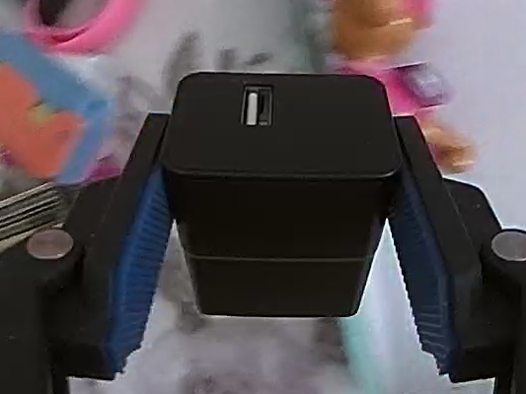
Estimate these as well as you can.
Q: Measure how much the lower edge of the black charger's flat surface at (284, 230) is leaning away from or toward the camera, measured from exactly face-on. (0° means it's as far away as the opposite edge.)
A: Away from the camera by 58 deg
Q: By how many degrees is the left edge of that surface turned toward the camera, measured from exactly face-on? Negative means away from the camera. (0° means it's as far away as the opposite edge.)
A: -4
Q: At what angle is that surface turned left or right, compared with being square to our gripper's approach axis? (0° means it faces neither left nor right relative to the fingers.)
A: Left by 3 deg
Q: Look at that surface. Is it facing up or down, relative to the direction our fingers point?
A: Down
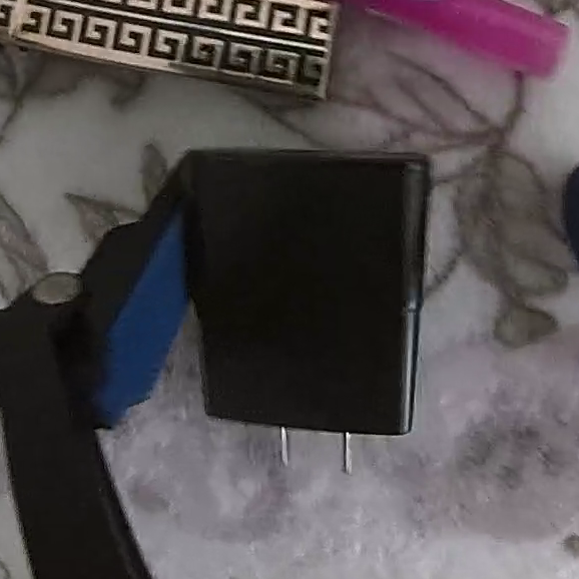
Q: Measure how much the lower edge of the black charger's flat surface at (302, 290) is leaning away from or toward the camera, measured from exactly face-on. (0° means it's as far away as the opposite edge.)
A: Away from the camera by 22 deg
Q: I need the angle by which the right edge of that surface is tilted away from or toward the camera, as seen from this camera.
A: Toward the camera by 11 deg
